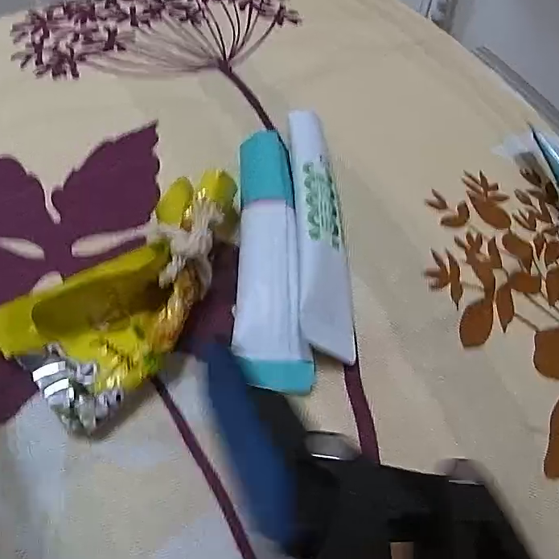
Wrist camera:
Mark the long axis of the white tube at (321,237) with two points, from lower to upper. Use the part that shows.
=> (327,366) and (303,109)
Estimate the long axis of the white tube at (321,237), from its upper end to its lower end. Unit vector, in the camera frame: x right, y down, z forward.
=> x=0.02, y=0.86, z=-0.51
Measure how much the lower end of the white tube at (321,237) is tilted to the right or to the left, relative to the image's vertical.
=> Right by 5°.
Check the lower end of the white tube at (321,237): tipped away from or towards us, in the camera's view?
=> Towards.
